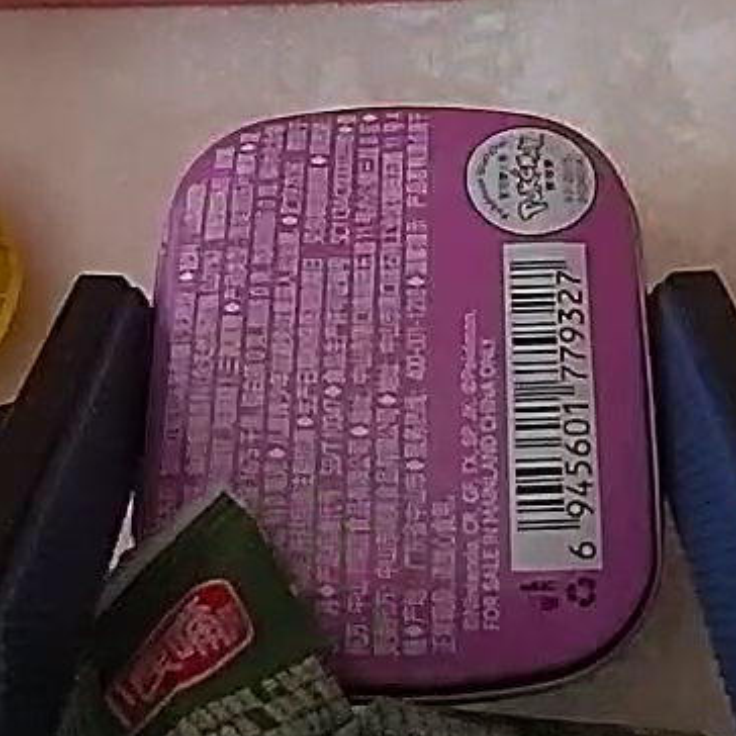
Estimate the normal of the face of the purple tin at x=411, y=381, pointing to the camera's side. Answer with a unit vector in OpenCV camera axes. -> x=-0.07, y=-0.38, z=-0.92
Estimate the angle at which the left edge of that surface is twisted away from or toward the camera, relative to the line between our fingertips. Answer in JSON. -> {"direction": "away", "degrees": 3}
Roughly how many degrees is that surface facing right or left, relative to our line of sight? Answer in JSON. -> {"direction": "left", "degrees": 3}
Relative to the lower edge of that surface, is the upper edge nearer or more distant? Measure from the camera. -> More distant.
